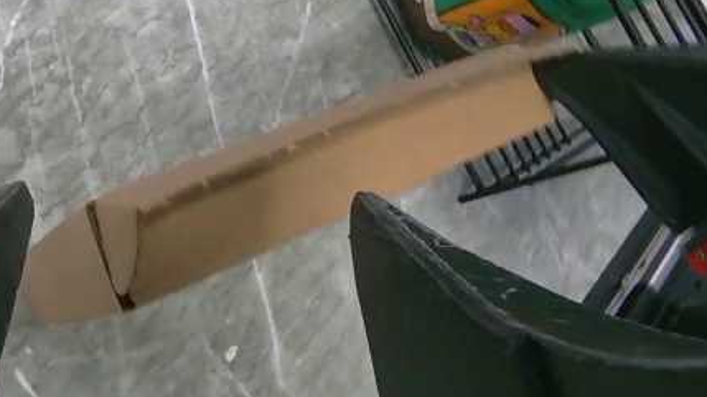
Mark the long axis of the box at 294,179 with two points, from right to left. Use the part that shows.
585,59 and 23,290
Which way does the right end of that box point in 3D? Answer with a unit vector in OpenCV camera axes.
[0.71, -0.34, 0.62]
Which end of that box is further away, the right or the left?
the right end
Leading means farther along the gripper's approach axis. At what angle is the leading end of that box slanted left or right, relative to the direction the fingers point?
57 degrees right
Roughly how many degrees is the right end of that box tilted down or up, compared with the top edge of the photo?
22 degrees up
